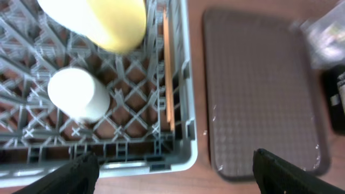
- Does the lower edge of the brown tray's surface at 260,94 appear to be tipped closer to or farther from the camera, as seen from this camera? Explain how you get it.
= Normal (right, down, forward): (0.21, -0.23, -0.95)
Result: closer
